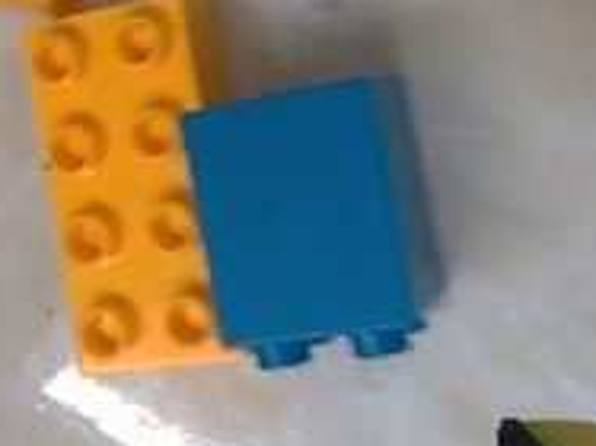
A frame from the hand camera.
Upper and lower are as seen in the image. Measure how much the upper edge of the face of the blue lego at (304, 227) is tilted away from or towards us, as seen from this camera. towards by 7°
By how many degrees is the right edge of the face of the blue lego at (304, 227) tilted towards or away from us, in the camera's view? towards by 15°
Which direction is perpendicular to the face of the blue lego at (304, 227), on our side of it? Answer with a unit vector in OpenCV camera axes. [-0.26, 0.11, -0.96]
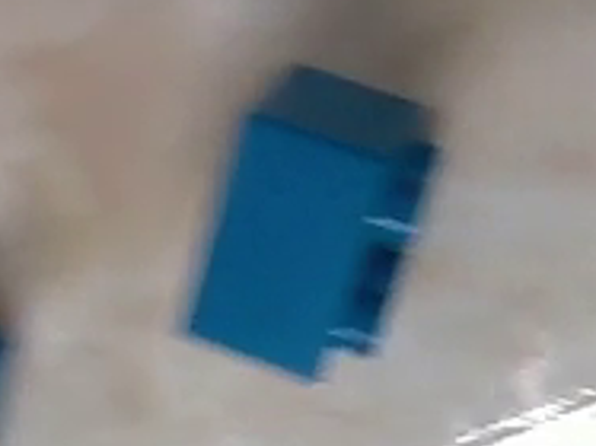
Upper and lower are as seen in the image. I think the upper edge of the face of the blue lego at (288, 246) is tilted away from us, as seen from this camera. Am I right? no
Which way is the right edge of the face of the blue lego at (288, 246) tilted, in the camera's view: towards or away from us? towards
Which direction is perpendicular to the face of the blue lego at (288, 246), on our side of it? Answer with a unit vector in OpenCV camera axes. [-0.21, 0.32, -0.92]
